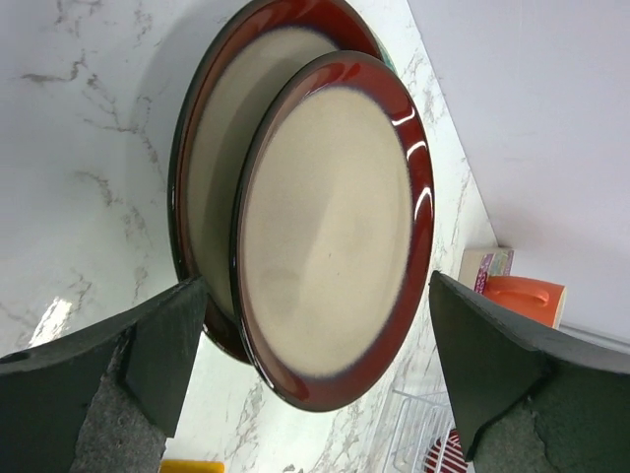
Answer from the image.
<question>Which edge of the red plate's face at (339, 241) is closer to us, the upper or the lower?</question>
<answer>the upper edge</answer>
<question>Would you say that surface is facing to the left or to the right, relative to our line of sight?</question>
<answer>to the right</answer>
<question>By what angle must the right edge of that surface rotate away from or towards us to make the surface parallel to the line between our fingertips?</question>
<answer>turn it 51 degrees towards us</answer>
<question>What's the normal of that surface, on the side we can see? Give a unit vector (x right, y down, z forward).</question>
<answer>[0.77, 0.12, -0.63]</answer>
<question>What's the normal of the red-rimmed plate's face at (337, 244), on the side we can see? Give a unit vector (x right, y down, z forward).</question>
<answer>[0.77, 0.12, -0.63]</answer>
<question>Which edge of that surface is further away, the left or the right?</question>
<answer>the right edge</answer>
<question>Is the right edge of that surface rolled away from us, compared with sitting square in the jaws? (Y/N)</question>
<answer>Y</answer>
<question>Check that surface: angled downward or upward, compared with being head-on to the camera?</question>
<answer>downward</answer>
